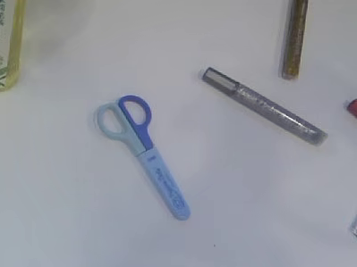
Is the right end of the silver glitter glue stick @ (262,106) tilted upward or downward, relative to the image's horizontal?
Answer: Down.
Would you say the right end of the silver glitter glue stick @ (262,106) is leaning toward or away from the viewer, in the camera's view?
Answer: Away.
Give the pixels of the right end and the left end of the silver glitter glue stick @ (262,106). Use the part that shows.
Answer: (322,141) and (205,72)
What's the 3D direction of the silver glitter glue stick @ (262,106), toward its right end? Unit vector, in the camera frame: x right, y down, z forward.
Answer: [0.84, 0.52, 0.16]
